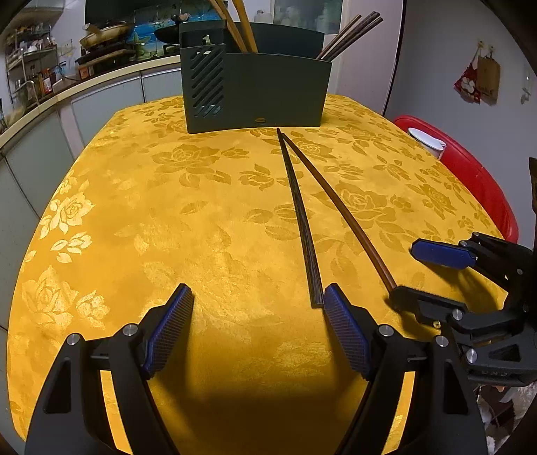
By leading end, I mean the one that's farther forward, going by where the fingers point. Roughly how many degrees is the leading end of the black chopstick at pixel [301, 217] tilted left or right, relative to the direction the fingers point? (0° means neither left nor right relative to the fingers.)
left by 1°
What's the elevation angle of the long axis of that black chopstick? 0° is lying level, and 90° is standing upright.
0°
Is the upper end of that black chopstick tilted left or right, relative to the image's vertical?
left
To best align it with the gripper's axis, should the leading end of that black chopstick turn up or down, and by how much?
turn it down by 34°
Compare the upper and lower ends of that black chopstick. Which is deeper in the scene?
upper
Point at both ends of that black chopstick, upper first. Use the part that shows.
[278, 128] and [319, 308]
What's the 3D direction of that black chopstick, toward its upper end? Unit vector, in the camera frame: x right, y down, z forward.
[-0.06, -0.75, 0.66]
